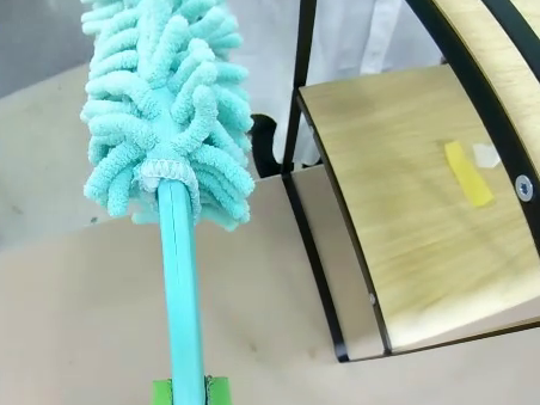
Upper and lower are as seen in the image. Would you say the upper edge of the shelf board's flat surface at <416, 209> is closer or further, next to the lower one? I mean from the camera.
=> further
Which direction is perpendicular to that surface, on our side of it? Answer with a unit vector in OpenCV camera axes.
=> (0.03, -0.37, -0.93)
